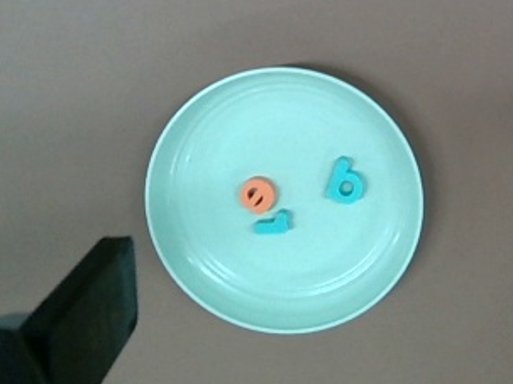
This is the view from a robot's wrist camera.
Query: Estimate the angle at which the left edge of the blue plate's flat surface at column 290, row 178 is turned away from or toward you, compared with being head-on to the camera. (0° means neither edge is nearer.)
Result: 9° away from me
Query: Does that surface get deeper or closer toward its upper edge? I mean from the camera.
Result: Closer
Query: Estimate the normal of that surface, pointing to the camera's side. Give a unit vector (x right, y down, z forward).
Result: (-0.19, 0.36, -0.91)
